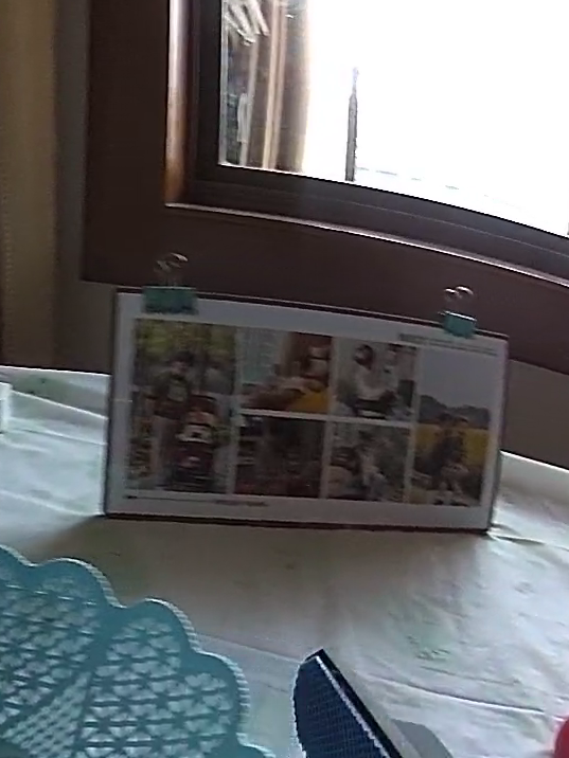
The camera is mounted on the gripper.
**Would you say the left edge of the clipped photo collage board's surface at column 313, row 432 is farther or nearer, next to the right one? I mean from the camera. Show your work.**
Normal (right, down, forward): [0.31, 0.02, -0.95]
Result: nearer

